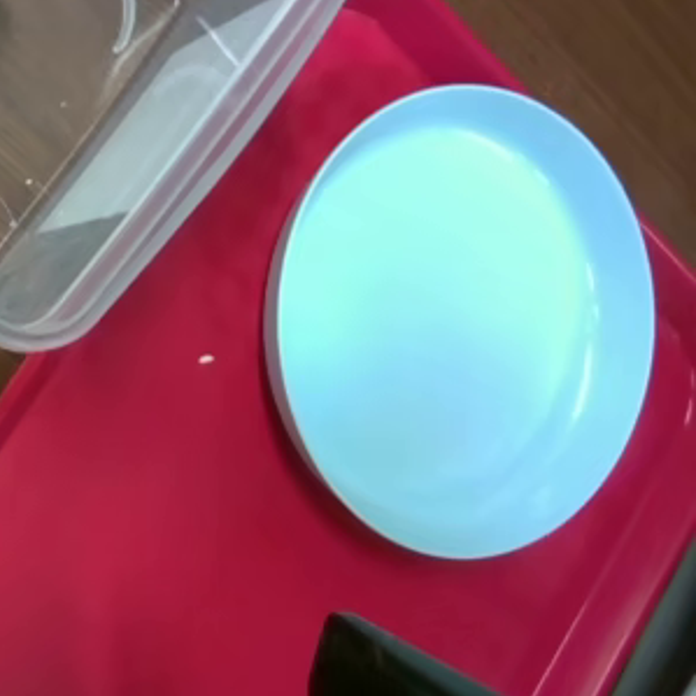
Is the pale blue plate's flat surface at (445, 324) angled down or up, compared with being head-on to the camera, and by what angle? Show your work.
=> Normal (right, down, forward): x=0.66, y=-0.02, z=-0.75
Result: 3° up.
